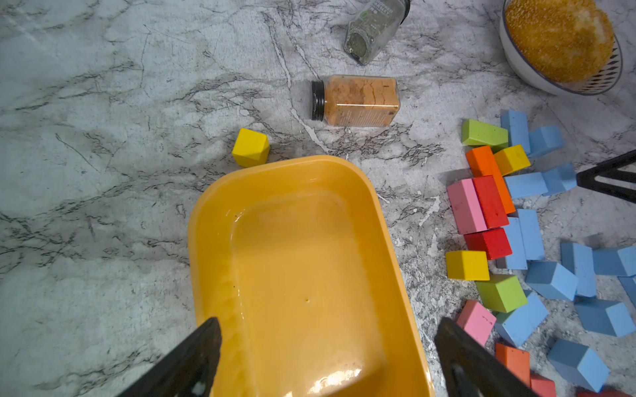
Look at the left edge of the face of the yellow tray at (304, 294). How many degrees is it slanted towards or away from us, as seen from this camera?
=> Towards by 2 degrees
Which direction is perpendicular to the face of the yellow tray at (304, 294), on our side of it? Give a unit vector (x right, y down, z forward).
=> (0.09, -0.26, -0.96)
